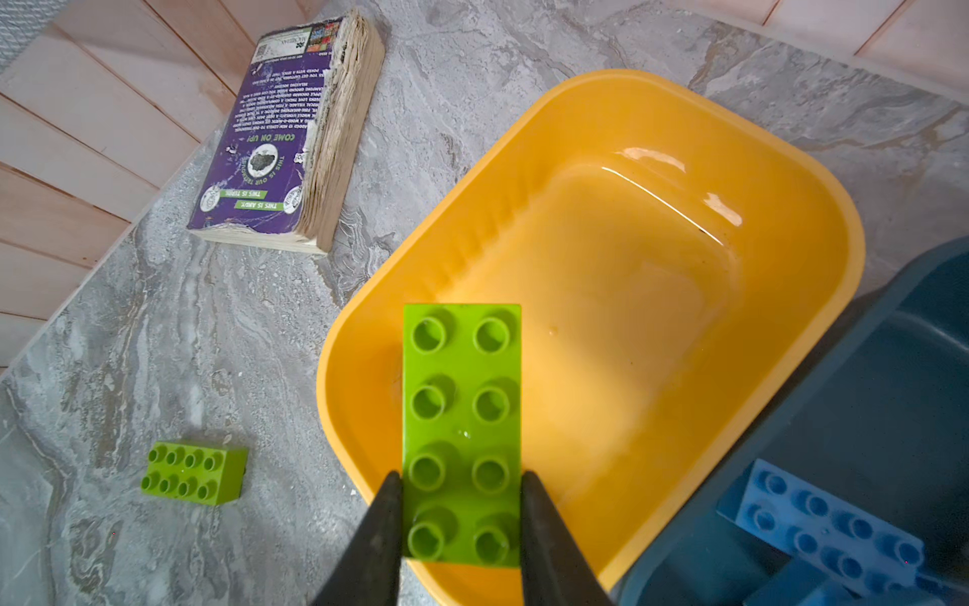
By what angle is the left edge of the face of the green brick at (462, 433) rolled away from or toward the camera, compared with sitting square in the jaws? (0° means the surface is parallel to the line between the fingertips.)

3 deg away

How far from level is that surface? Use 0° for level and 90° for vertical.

15 deg

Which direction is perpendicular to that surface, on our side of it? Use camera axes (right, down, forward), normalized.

x=0.02, y=-0.05, z=-1.00

